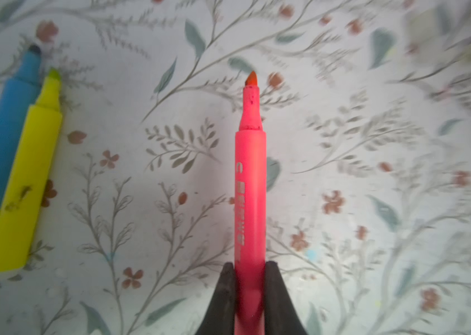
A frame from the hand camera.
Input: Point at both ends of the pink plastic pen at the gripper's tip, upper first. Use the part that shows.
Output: <252, 71> and <247, 334>
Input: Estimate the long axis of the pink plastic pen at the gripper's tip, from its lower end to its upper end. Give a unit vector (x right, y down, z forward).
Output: [0.02, -1.00, 0.02]
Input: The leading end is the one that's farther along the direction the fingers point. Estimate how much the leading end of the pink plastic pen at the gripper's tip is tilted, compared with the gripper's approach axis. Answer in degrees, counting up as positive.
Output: 62
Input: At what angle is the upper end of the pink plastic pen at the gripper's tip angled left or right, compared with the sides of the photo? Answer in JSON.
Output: {"direction": "right", "degrees": 1}
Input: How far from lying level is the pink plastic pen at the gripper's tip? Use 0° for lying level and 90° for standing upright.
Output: 3°
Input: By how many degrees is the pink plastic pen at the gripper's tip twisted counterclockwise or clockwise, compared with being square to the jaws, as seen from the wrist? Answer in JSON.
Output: {"direction": "clockwise", "degrees": 1}
